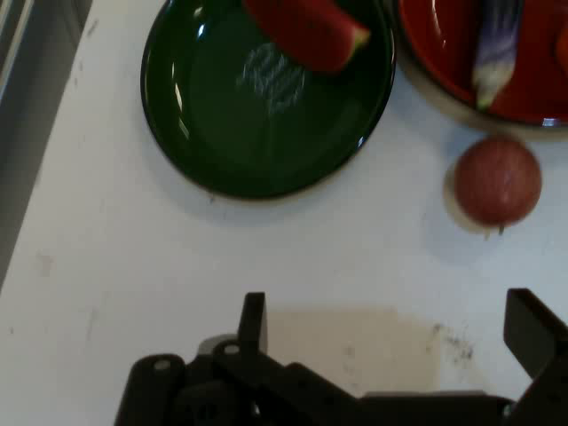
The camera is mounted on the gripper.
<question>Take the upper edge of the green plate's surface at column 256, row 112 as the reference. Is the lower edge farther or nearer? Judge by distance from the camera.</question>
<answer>Nearer</answer>
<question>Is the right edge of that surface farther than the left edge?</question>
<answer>No</answer>
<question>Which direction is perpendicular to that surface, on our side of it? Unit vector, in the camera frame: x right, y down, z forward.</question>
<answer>(-0.24, -0.12, -0.96)</answer>
